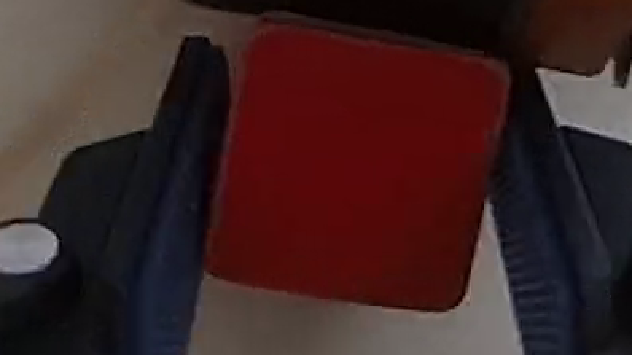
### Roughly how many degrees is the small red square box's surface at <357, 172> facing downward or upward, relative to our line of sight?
15° down

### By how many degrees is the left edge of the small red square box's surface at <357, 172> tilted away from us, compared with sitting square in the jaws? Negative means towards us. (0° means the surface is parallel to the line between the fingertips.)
1

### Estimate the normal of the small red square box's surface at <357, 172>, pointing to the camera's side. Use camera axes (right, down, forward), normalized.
x=-0.04, y=0.26, z=-0.97

